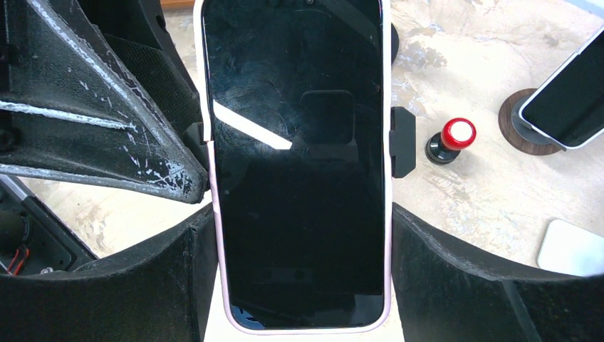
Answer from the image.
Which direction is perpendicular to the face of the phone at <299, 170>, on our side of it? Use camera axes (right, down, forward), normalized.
(-0.04, 0.15, -0.99)
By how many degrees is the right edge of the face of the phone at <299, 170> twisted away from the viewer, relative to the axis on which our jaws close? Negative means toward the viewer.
-1
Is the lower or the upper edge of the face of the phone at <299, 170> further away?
lower
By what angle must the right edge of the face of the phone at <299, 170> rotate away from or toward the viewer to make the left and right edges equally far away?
turn it 3° away from the viewer
